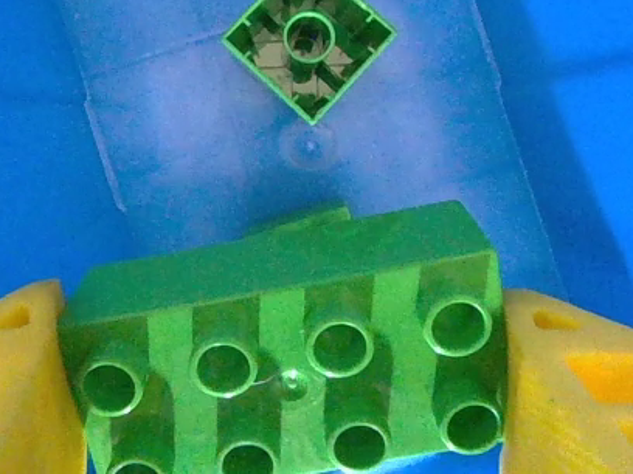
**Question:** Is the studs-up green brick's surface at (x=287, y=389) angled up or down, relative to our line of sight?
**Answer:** Down.

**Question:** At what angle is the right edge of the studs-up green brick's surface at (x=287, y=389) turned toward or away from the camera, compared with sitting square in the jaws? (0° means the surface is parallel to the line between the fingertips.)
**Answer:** 3° away.

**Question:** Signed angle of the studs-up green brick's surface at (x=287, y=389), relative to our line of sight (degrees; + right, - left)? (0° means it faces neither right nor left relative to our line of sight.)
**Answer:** 4

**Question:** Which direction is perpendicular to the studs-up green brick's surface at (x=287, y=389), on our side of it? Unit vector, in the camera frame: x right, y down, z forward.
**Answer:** [0.10, 0.43, -0.90]

